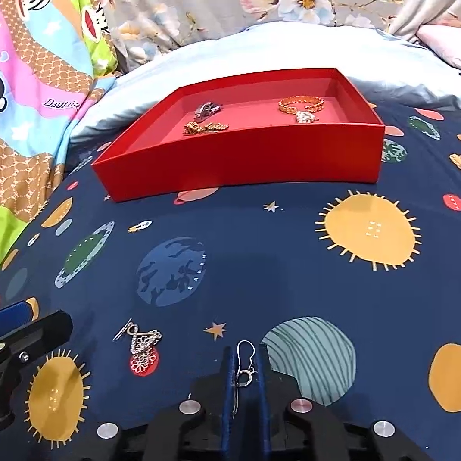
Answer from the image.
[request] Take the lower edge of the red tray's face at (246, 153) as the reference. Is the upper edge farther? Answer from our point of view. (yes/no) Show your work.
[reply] Normal (right, down, forward): x=-0.17, y=0.73, z=-0.66
Result: no
